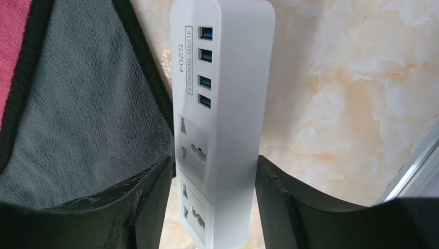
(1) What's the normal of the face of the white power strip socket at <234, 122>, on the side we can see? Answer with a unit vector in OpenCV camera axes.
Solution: x=0.35, y=0.37, z=-0.86
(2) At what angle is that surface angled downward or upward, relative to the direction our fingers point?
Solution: Upward by 26 degrees
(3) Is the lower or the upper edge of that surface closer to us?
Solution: The upper edge
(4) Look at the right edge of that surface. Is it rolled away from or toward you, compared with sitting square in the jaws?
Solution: Away from me
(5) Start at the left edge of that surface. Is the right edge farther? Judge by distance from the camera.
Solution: Yep
